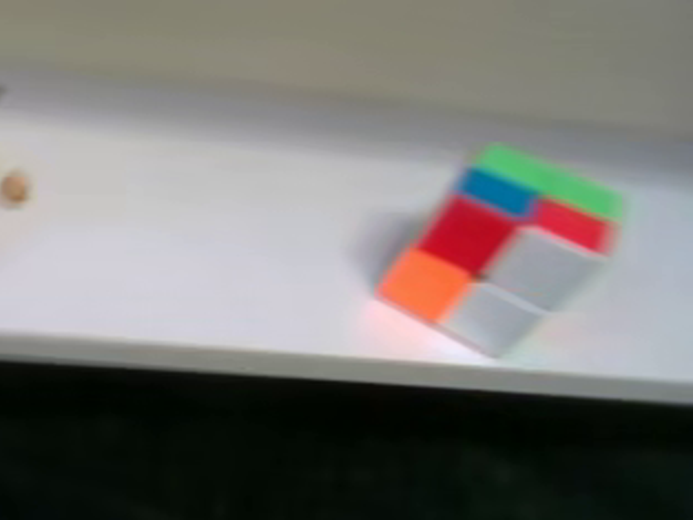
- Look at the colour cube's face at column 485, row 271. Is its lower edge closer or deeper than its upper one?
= deeper
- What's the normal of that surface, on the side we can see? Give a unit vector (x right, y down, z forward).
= x=-0.26, y=0.43, z=-0.86
